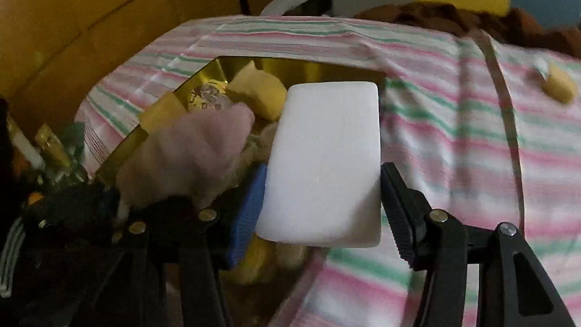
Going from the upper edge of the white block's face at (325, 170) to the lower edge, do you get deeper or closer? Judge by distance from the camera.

closer

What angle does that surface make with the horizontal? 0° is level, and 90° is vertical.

7 degrees

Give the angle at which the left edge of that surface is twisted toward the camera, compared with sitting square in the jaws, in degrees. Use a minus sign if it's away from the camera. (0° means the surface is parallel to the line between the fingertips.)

-6

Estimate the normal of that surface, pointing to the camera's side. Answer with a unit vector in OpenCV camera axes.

[-0.20, -0.49, -0.85]

